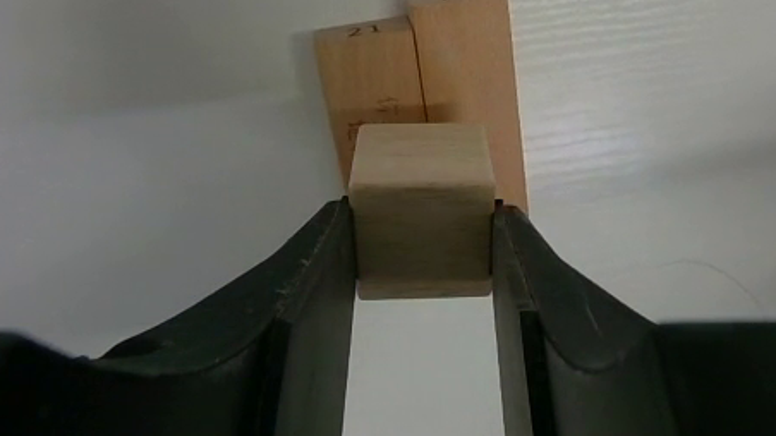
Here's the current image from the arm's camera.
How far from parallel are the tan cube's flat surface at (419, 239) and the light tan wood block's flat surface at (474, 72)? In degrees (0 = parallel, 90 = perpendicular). 16 degrees.
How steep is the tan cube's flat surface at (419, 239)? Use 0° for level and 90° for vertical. 17 degrees.
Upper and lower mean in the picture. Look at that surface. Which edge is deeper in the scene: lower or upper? The lower edge.
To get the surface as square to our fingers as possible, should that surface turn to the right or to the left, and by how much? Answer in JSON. {"turn": "left", "degrees": 2}
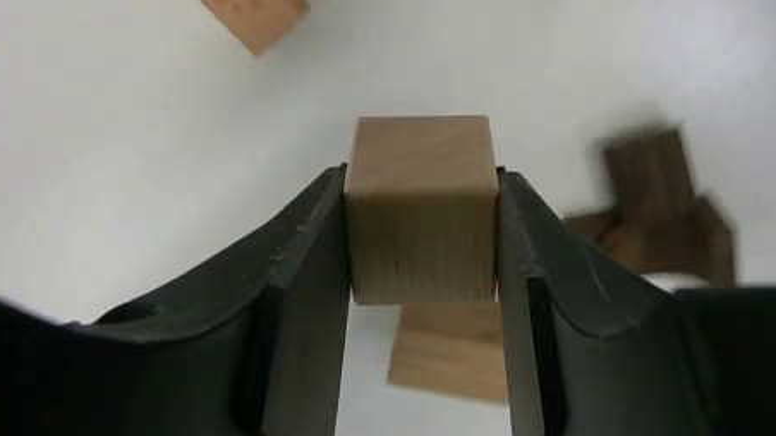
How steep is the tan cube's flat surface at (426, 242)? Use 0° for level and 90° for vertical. 7 degrees.
